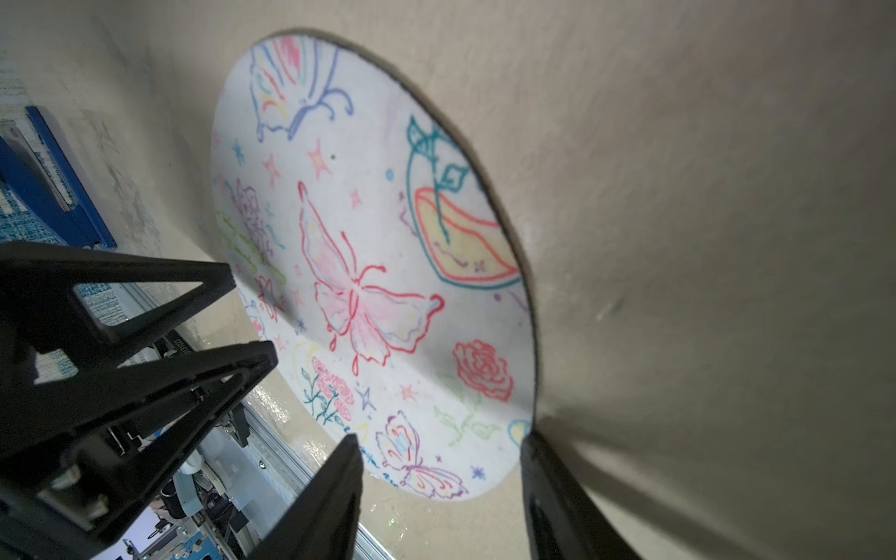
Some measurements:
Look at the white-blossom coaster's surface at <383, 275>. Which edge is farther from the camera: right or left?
left

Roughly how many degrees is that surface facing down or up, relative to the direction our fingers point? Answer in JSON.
{"direction": "down", "degrees": 4}

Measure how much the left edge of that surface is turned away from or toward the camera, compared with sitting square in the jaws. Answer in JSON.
{"direction": "away", "degrees": 33}

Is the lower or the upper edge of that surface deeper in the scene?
lower

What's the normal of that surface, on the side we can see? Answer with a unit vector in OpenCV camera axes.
[-0.54, 0.43, -0.73]

